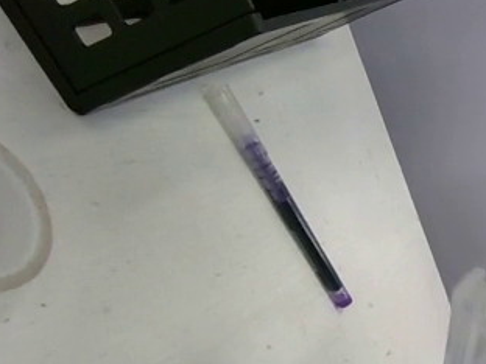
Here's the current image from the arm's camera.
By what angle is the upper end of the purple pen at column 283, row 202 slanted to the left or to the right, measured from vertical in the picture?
31° left.

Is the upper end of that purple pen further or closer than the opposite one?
Closer.

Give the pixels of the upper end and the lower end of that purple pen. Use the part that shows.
column 212, row 84 and column 345, row 307

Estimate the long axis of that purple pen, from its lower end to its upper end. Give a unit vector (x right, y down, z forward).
x=-0.49, y=-0.85, z=-0.19

